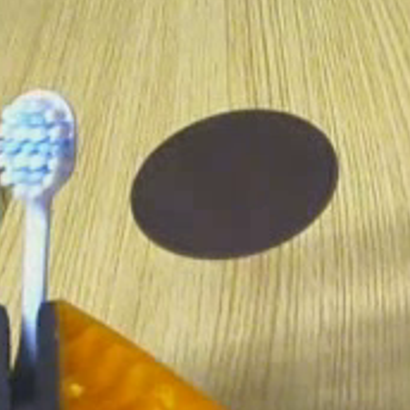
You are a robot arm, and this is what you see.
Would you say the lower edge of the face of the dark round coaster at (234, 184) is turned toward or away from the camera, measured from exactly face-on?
Toward
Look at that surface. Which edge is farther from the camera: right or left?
Left
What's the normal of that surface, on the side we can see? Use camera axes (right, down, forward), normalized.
(-0.23, -0.62, -0.75)
